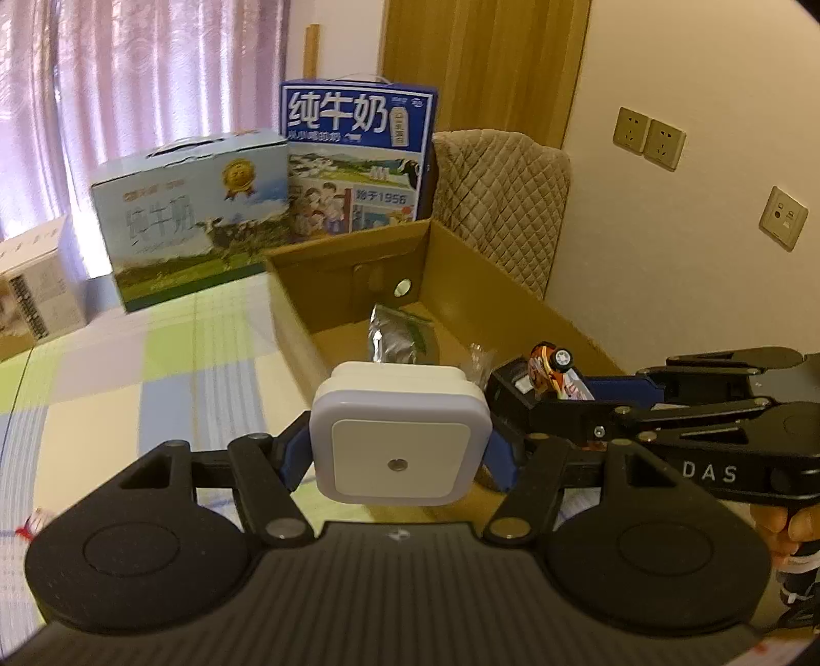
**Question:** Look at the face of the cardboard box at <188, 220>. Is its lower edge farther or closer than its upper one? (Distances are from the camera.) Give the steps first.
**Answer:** Normal (right, down, forward): (0.57, 0.59, -0.56)
Result: Farther.

